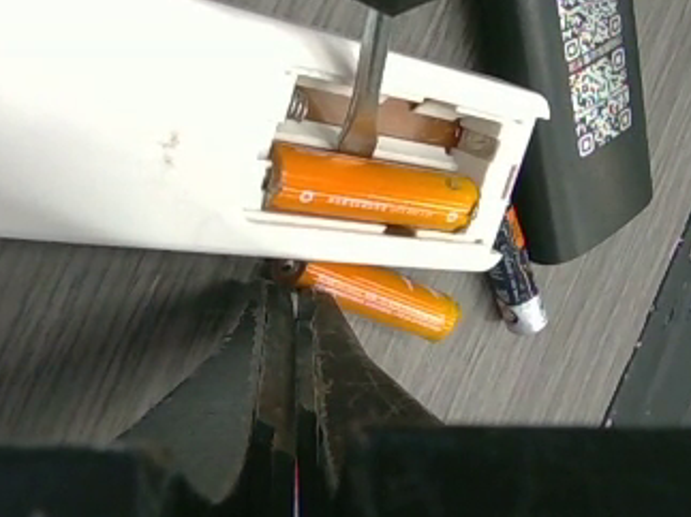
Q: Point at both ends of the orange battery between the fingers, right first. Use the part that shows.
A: (476, 209) and (267, 174)
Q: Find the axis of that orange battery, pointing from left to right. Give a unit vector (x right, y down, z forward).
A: (0.78, 0.08, 0.62)
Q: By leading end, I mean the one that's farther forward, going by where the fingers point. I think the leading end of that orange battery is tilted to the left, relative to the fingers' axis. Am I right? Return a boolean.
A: False
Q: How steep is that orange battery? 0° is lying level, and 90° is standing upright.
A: 2 degrees
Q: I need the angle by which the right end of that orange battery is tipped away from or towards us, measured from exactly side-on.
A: 40 degrees away
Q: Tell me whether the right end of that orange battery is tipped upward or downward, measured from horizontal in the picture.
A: Down
